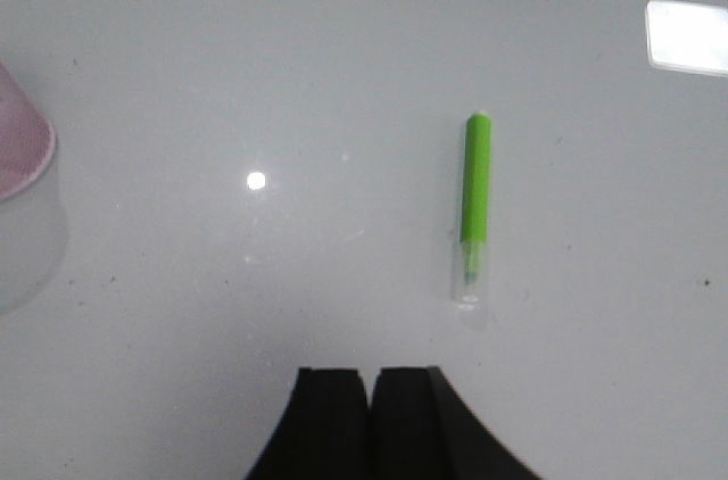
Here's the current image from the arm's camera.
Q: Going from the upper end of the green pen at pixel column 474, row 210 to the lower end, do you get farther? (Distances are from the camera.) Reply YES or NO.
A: NO
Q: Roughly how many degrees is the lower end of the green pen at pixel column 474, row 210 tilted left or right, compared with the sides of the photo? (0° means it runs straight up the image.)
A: left by 3°
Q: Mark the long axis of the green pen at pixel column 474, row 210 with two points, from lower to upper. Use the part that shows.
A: column 469, row 304 and column 480, row 113
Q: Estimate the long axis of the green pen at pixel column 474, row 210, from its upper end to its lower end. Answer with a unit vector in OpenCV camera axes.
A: (-0.11, 0.93, -0.36)
